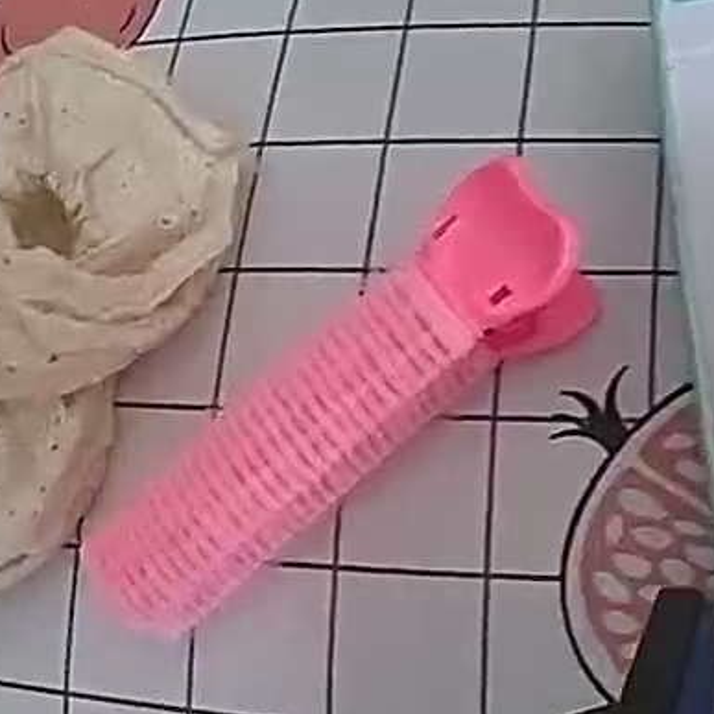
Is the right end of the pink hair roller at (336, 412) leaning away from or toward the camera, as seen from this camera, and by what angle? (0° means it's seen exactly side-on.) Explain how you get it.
Ends: right (568, 216); left (116, 617)
Axis, left to right (right, down, forward): (0.77, -0.64, -0.06)
Result: 7 deg toward

